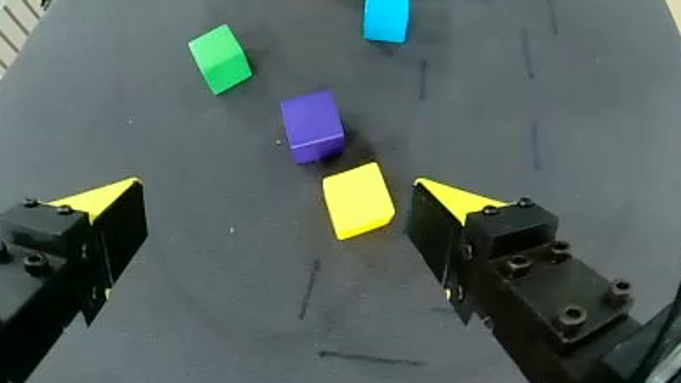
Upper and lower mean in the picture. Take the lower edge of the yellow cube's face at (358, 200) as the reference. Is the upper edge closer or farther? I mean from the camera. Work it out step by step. Normal (right, down, forward): [-0.01, -0.24, -0.97]
Result: farther
